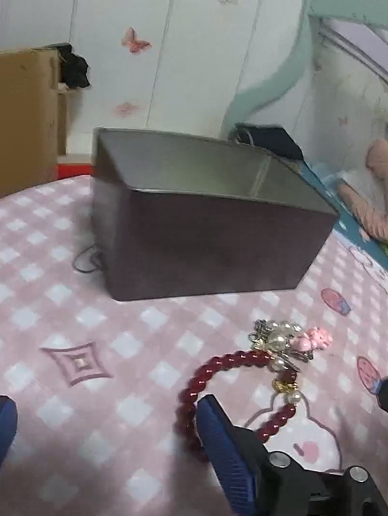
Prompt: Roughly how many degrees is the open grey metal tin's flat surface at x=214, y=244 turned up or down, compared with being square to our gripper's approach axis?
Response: Down by 38 deg.

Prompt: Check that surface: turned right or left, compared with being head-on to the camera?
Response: Right.

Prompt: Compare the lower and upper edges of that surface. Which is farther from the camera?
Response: The lower edge.

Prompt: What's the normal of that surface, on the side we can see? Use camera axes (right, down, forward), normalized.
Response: (0.35, 0.66, -0.67)

